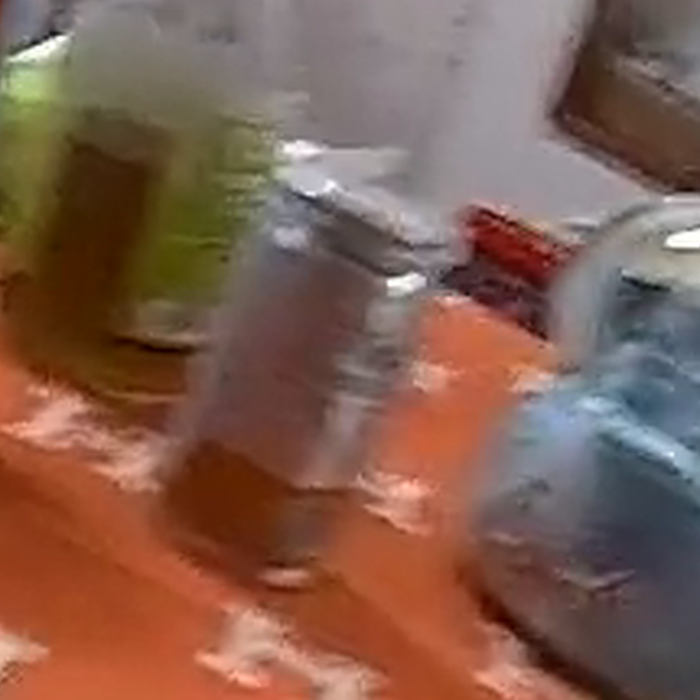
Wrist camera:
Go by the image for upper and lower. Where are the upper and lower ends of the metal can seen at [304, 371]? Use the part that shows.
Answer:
[368, 174] and [234, 568]
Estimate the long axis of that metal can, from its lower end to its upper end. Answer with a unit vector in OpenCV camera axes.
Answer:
(0.36, -0.91, -0.20)
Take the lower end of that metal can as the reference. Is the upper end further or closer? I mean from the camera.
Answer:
closer
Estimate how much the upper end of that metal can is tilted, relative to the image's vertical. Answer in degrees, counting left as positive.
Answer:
-19
